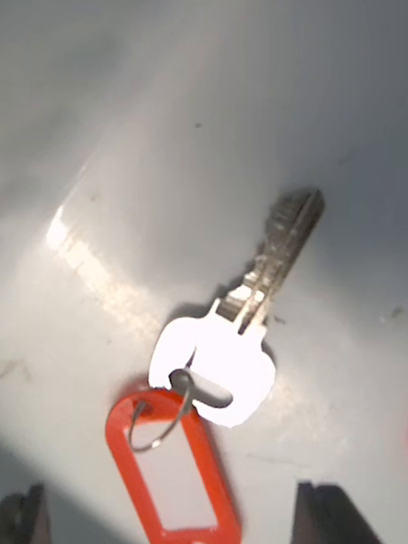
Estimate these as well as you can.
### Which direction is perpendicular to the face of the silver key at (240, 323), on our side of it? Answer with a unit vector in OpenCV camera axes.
(-0.07, 0.42, -0.90)

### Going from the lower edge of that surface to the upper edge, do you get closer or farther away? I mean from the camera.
Closer

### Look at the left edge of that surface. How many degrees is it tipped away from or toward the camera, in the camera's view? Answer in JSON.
{"direction": "away", "degrees": 1}

